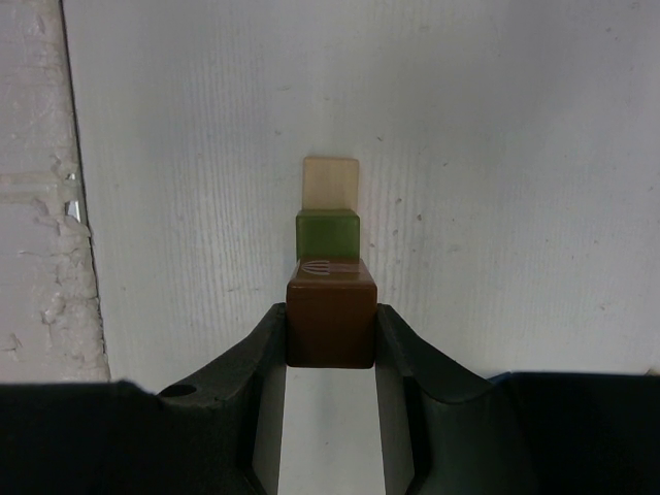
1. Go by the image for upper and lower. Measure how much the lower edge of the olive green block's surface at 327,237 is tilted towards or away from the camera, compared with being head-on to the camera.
Away from the camera by 3°.
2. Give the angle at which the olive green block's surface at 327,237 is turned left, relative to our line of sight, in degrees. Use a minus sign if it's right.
-4
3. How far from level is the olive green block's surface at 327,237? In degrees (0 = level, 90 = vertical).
6°.
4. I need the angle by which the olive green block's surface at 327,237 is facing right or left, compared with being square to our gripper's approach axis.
Right by 9°.
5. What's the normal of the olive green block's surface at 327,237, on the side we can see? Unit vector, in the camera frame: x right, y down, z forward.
(0.08, 0.07, -0.99)
